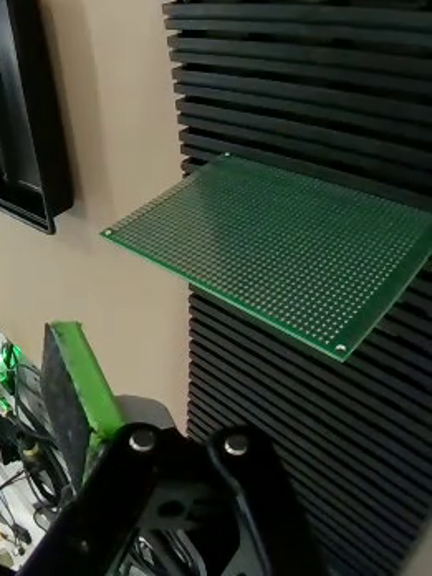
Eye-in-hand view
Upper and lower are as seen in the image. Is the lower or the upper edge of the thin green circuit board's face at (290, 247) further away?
The upper edge

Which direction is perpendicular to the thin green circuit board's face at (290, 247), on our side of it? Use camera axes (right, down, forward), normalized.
[-0.10, -0.78, -0.62]

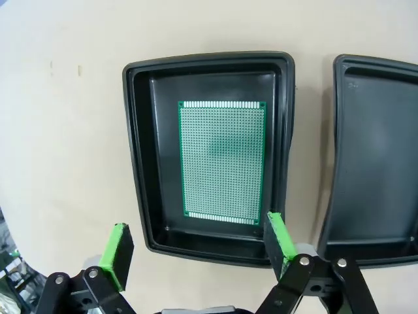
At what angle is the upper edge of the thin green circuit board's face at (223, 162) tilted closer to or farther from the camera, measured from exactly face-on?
Closer to the camera by 18 deg

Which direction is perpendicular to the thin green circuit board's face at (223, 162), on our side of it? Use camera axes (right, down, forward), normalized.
[-0.26, 0.28, -0.92]

